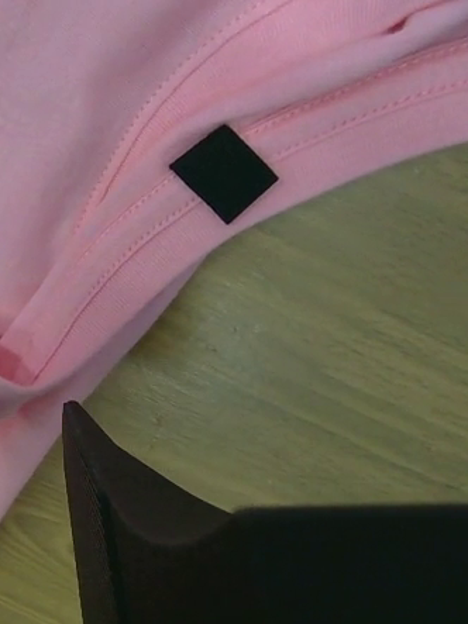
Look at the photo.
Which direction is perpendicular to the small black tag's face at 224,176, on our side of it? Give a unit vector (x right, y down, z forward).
x=0.13, y=0.32, z=-0.94
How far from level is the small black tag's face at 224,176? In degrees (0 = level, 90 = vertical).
3 deg
